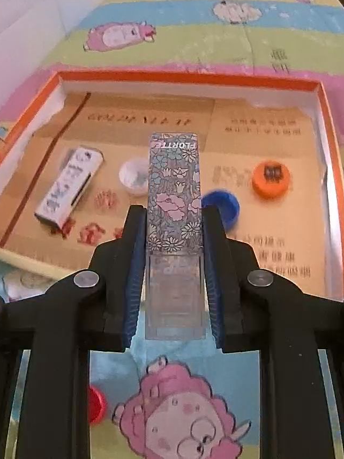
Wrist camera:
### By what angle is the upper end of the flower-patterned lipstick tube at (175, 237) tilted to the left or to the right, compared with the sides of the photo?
0 degrees

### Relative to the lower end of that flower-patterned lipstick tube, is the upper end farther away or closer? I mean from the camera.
farther away

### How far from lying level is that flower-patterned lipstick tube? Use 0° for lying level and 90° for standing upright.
15 degrees

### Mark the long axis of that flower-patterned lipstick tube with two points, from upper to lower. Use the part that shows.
(175, 132) and (175, 340)

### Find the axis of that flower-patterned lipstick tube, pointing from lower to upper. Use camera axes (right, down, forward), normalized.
[0.00, -0.96, 0.27]

